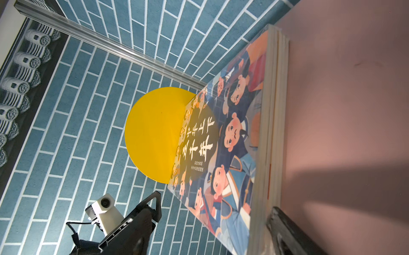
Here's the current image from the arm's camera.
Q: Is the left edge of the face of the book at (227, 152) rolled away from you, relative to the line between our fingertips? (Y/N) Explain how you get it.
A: Normal (right, down, forward): [-0.89, -0.27, -0.38]
Line between the fingertips: [1.00, 0.00, -0.01]
Result: Y
